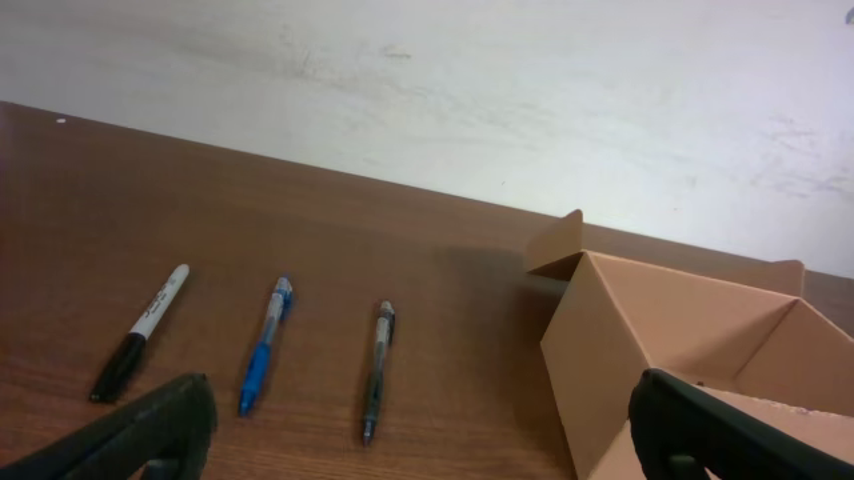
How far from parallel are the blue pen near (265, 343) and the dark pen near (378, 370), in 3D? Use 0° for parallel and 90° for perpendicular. 6°.
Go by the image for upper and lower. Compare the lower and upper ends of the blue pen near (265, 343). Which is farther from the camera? The upper end.
